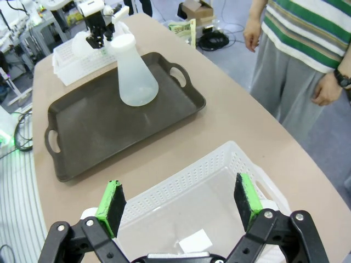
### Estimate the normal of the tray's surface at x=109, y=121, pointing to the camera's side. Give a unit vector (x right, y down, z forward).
x=-0.11, y=-0.54, z=-0.83

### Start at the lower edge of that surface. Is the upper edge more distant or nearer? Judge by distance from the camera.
More distant

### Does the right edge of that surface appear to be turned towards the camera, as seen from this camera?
Yes

